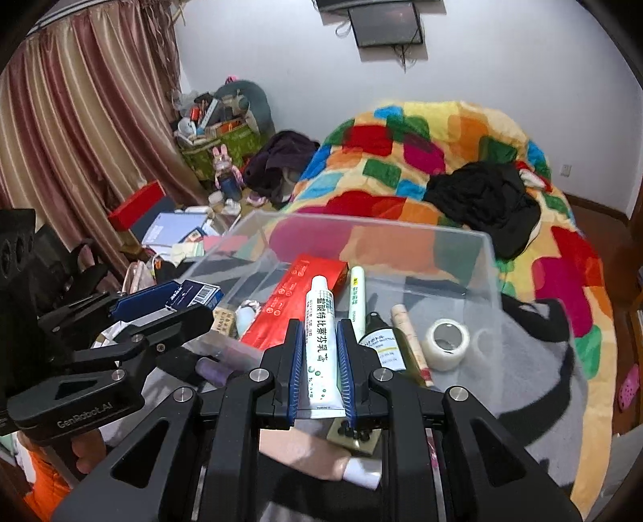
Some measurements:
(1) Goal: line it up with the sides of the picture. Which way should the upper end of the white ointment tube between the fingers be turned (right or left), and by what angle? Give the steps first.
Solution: Ends: upper (318, 275); lower (324, 417)
Result: Turn it right by 3 degrees.
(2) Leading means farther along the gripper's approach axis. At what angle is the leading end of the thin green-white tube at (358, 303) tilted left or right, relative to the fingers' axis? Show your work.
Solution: Ends: upper (357, 266); lower (358, 341)
Axis, lower to upper (right, down, forward): (0.09, -0.62, 0.78)
Fingers: (-0.02, -0.23, 0.97)
Result: Right by 7 degrees.
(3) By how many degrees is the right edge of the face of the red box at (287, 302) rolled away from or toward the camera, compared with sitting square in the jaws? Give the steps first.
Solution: Normal (right, down, forward): (-0.11, -0.74, -0.67)
Line between the fingertips: (1.00, 0.00, 0.02)
Result: Toward by 8 degrees.
